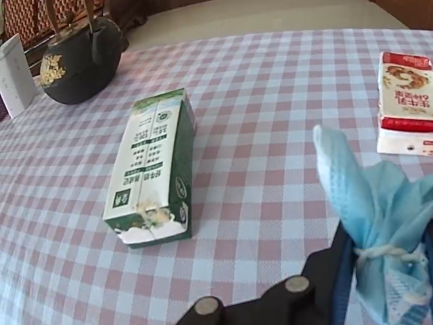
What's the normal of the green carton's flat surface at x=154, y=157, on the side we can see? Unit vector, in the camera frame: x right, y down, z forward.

(-0.30, -0.67, -0.68)

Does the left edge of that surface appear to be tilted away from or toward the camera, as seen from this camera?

Away from the camera.

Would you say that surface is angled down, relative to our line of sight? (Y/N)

N

